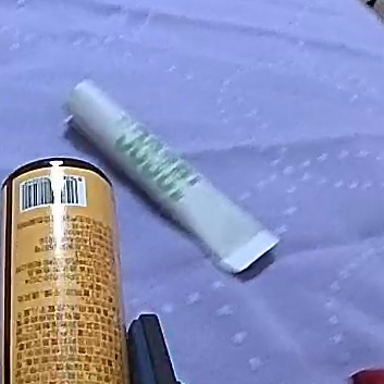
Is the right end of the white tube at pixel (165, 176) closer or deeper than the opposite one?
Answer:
Closer
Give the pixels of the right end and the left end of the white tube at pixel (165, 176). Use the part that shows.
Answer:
(258, 263) and (70, 91)
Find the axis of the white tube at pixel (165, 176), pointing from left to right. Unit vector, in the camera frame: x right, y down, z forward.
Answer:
x=0.71, y=0.65, z=-0.27
